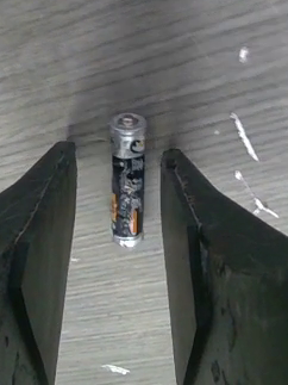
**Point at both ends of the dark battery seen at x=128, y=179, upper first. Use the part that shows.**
x=128, y=113 and x=127, y=247

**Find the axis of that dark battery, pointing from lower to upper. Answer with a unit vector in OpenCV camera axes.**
[0.03, -0.85, -0.53]

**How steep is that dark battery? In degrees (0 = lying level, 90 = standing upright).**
6°

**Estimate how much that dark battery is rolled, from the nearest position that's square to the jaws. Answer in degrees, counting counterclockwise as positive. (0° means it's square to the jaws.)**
0

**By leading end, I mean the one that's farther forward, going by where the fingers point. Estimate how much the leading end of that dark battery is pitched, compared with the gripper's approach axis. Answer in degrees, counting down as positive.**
-61

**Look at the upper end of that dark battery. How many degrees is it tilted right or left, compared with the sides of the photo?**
right by 1°

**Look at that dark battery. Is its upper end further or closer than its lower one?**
closer

